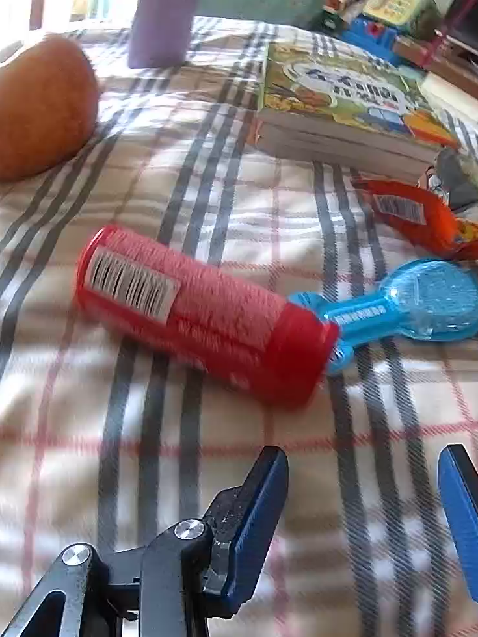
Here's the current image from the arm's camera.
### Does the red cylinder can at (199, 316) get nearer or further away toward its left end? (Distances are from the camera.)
Further away

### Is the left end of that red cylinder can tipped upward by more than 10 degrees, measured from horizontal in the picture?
Yes

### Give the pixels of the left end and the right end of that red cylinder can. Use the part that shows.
(81, 254) and (320, 377)

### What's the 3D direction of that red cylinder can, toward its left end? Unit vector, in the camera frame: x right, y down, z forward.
(-0.89, -0.44, 0.12)

